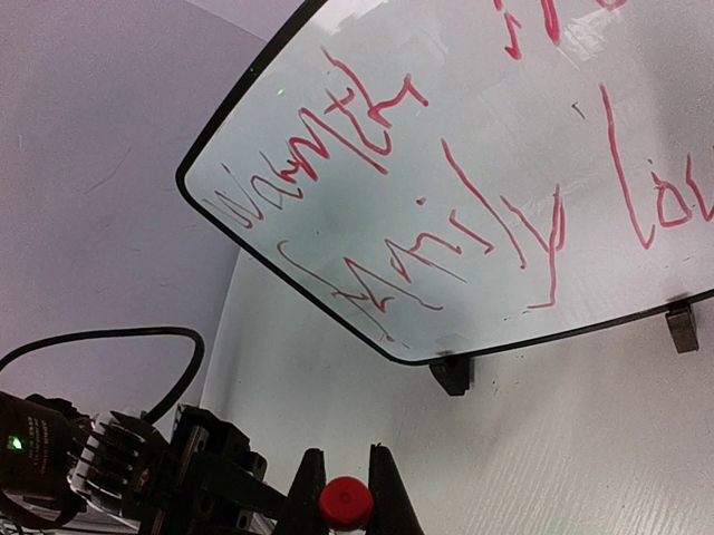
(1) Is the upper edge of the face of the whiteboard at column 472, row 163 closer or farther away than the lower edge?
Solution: Closer.
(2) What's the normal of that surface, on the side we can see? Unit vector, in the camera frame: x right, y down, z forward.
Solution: [-0.30, 0.75, -0.59]
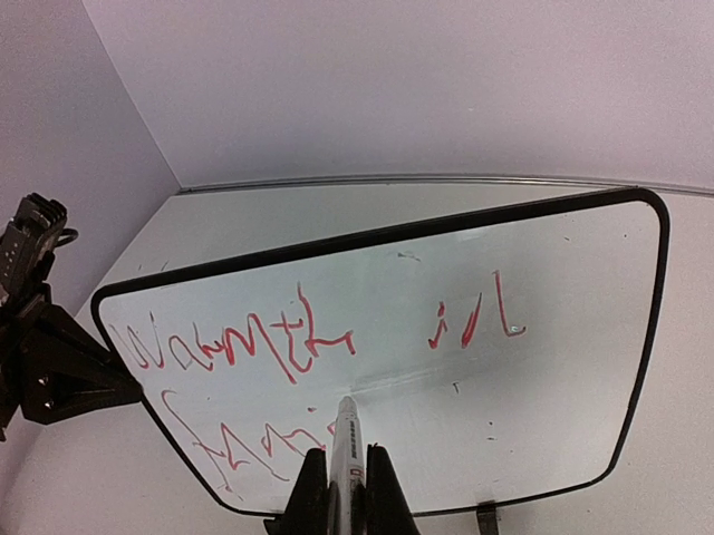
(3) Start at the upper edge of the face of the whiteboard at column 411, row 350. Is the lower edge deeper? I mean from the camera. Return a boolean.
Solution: True
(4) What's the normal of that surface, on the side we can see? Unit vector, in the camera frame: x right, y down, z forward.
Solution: [-0.10, 0.43, -0.90]
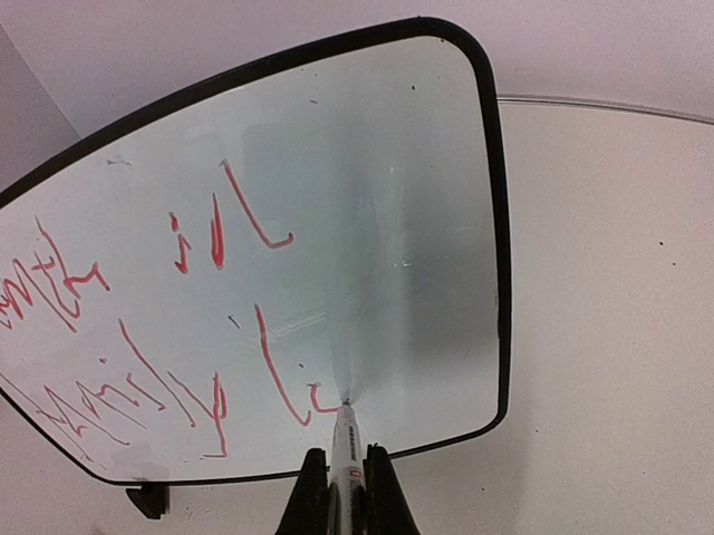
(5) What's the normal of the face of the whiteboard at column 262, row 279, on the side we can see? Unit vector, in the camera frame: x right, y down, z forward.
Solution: [0.09, 0.55, -0.83]
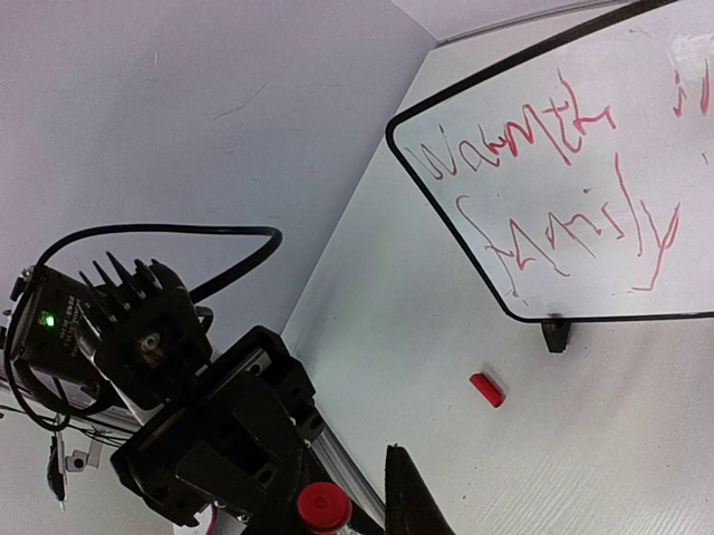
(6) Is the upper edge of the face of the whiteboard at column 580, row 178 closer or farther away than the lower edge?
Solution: Closer.
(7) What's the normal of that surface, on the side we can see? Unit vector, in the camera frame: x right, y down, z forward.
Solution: [-0.53, 0.72, -0.45]
